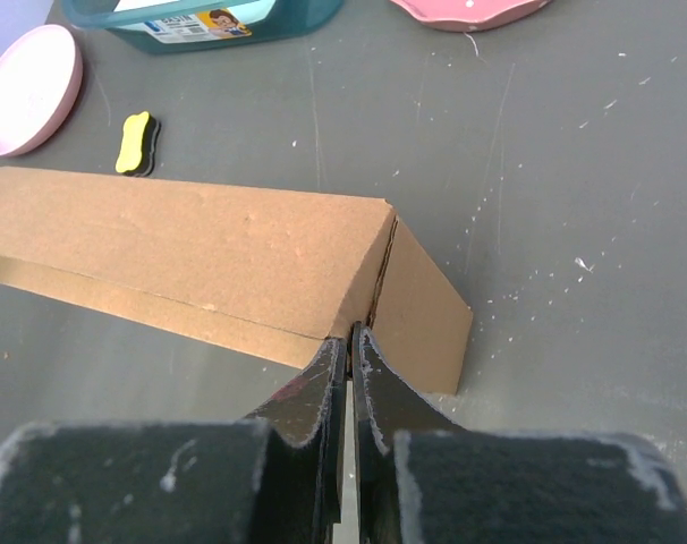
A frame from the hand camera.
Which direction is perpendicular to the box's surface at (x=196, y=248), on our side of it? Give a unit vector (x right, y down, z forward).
[-0.29, -0.55, -0.78]
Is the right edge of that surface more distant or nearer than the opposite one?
Nearer
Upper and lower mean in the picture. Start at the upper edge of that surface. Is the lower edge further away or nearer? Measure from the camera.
Nearer
